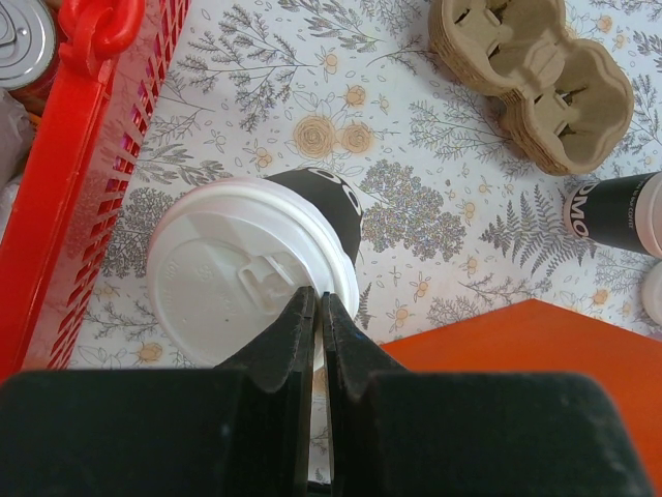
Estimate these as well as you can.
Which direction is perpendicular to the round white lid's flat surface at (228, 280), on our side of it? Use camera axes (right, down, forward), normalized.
x=-0.21, y=0.40, z=-0.89

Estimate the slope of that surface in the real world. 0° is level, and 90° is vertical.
31 degrees

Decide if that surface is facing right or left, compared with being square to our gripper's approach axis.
left

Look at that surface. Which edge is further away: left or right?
the left edge

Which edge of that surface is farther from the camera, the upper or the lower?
the lower edge

